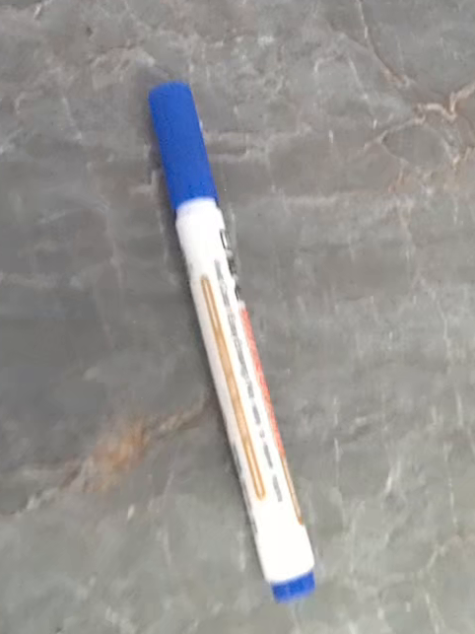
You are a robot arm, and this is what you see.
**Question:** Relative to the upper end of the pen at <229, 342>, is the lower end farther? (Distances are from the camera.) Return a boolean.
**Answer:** false

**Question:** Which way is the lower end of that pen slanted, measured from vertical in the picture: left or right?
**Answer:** right

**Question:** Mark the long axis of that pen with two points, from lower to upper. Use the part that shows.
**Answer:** <296, 598> and <162, 84>

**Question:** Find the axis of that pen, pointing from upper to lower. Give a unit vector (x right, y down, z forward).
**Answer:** (0.27, 0.95, -0.16)

